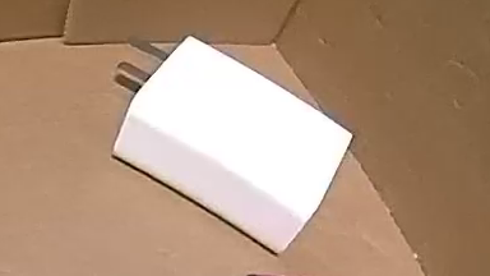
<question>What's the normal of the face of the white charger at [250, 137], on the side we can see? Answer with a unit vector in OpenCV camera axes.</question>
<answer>x=0.38, y=-0.63, z=-0.68</answer>
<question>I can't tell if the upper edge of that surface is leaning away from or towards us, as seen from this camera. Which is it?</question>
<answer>Away from us</answer>
